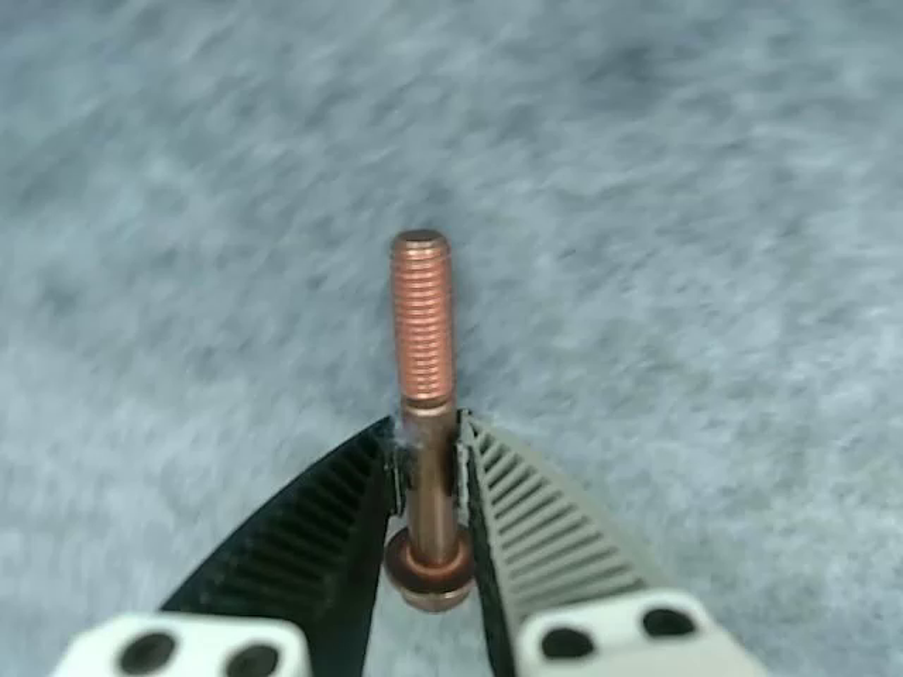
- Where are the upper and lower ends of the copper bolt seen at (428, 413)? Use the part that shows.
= (420, 230) and (437, 610)
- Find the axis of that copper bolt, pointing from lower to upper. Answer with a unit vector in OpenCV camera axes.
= x=-0.03, y=-0.95, z=-0.32
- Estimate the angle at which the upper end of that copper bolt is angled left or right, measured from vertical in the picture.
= 3° left
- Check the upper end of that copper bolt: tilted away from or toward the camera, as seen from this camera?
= Toward the camera
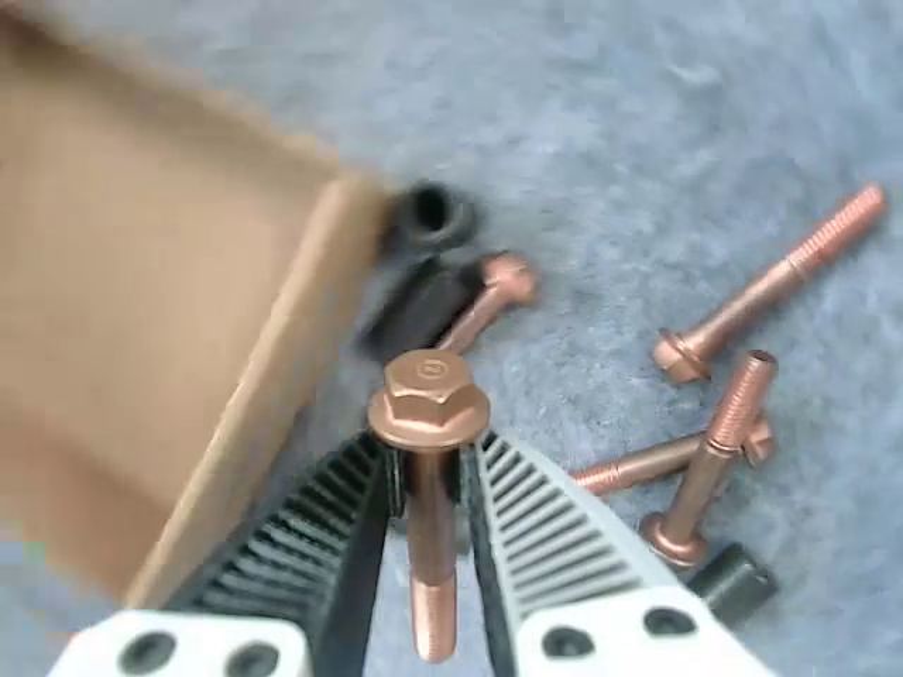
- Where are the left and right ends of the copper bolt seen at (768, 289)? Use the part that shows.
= (664, 371) and (887, 194)
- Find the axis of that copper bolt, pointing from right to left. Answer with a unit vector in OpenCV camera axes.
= x=-0.74, y=0.65, z=0.17
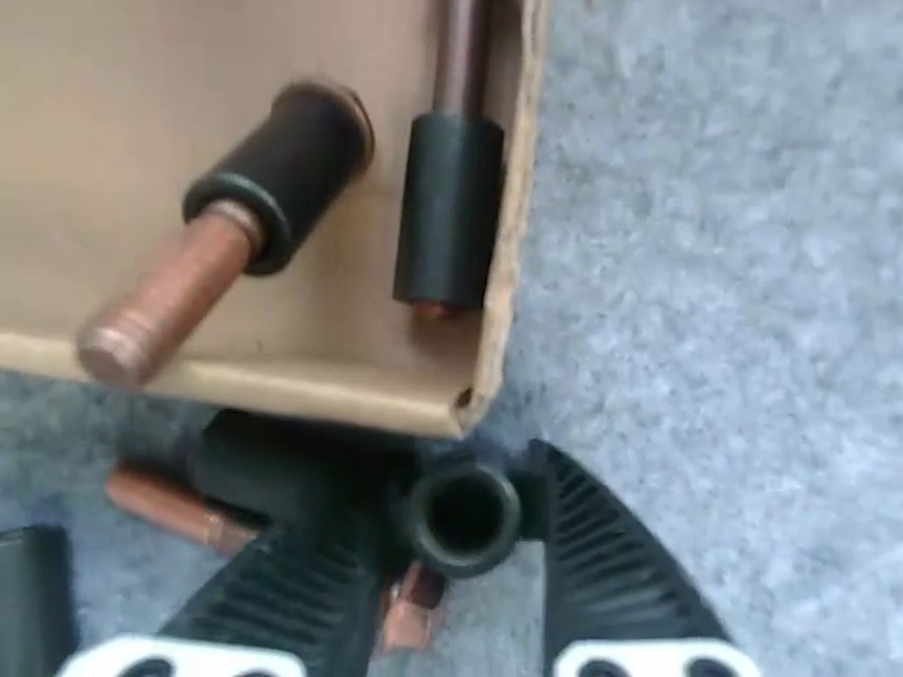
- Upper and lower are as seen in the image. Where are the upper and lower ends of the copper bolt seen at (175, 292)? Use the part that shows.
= (245, 208) and (100, 381)
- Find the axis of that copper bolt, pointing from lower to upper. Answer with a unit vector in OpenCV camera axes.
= x=0.26, y=-0.71, z=0.66
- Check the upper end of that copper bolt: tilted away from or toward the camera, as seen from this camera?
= Away from the camera
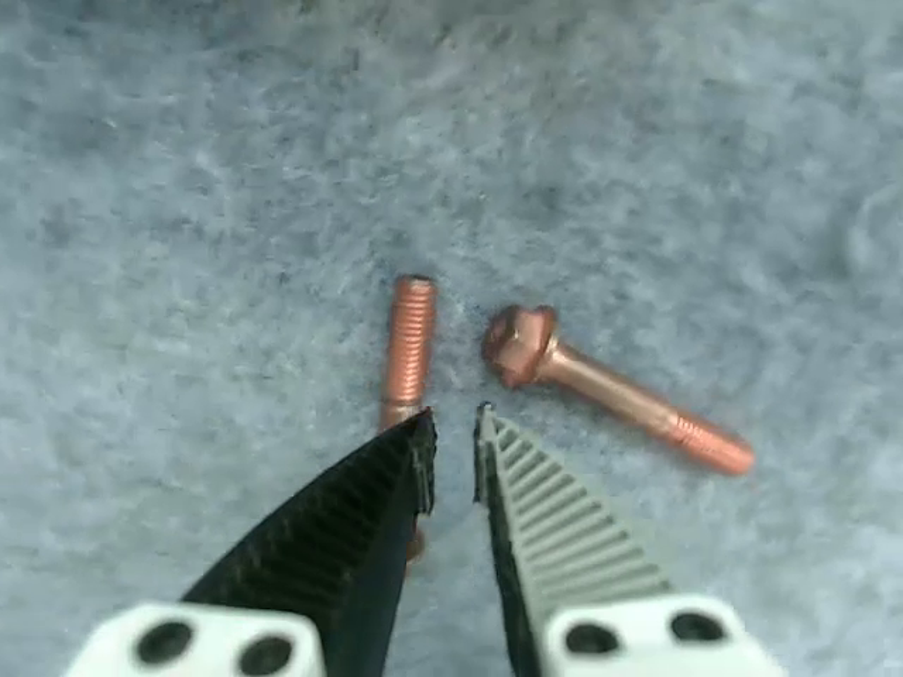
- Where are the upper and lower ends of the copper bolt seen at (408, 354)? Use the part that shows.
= (419, 276) and (397, 433)
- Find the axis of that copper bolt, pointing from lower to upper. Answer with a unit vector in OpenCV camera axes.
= x=0.15, y=-0.95, z=-0.26
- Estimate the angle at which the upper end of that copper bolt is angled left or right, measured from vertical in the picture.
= 8° right
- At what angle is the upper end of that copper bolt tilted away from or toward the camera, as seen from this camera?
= 17° toward the camera
